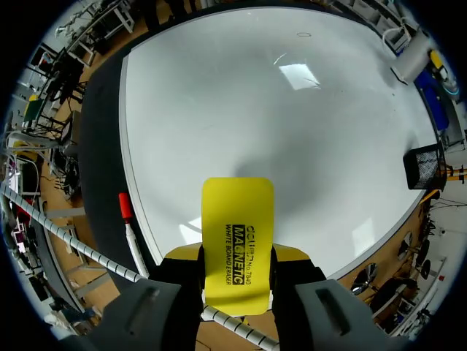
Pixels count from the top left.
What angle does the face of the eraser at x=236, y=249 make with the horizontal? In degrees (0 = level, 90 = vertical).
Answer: 8 deg
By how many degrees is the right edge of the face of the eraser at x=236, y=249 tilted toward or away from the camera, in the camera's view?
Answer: away from the camera by 1 deg
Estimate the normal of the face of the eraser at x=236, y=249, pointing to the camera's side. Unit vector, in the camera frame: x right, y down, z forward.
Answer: x=0.00, y=-0.19, z=-0.98
